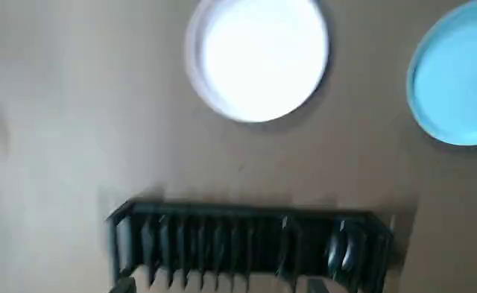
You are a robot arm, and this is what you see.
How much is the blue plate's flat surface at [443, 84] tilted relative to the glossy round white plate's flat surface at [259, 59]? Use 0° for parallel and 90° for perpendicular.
1 degree
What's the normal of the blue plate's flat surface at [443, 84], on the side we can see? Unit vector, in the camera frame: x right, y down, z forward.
x=-0.05, y=0.17, z=-0.98
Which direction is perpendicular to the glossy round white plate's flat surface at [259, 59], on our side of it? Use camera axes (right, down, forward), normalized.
x=-0.07, y=0.16, z=-0.98
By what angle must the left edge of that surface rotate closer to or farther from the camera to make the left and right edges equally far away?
0 degrees
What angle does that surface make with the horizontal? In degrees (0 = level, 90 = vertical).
1 degree
